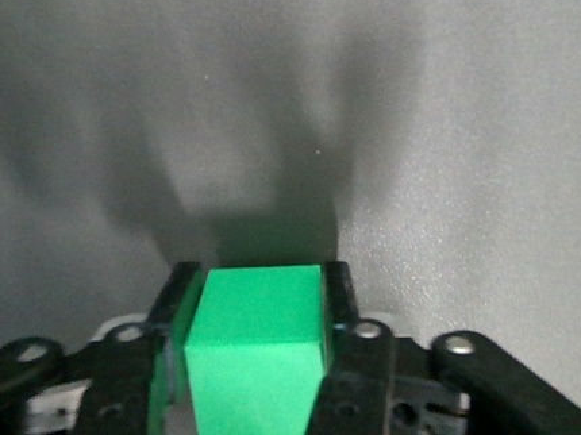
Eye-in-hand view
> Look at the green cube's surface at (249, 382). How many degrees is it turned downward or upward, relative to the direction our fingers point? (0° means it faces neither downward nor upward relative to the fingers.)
7° down
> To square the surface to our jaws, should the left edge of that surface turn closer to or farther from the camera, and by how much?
Turn it 1° closer to the camera
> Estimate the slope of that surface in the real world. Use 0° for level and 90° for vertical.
5°
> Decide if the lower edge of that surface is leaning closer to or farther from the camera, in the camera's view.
Farther
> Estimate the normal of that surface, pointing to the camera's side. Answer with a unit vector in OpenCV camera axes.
x=-0.03, y=0.39, z=-0.92
